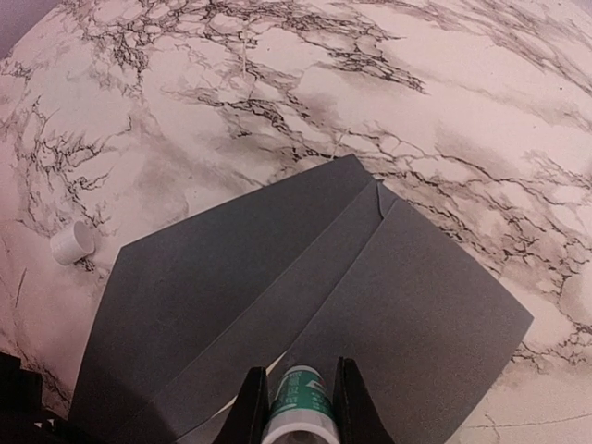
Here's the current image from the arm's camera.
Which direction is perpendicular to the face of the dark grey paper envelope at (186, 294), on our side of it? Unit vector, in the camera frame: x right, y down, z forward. [-0.11, -0.36, -0.93]
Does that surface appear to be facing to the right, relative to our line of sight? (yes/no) No
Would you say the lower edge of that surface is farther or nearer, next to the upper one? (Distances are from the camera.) Nearer
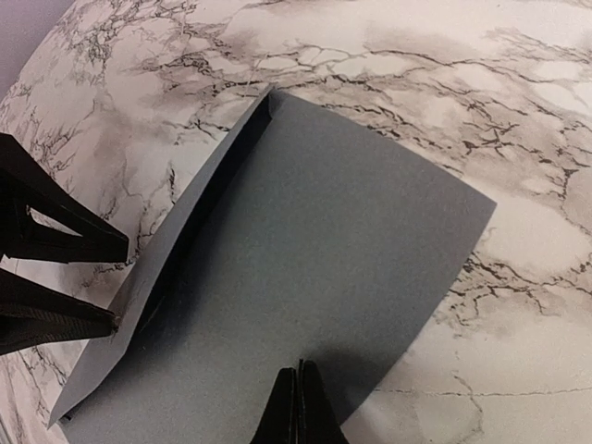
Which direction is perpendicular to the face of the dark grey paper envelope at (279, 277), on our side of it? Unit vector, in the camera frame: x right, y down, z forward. [-0.28, -0.29, -0.92]
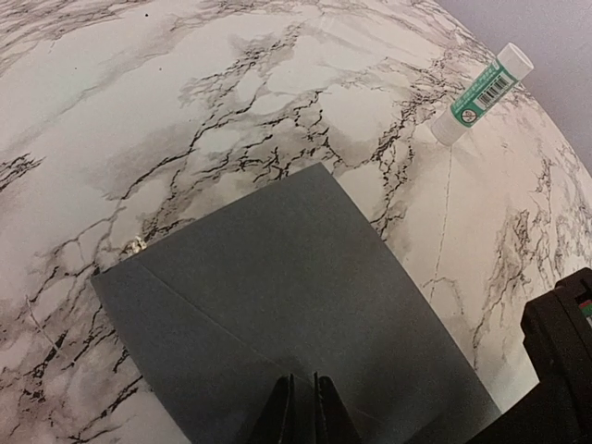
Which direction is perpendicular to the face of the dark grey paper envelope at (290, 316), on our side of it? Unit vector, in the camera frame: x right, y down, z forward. [0.30, -0.42, -0.86]
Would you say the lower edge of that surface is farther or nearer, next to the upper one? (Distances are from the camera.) Nearer
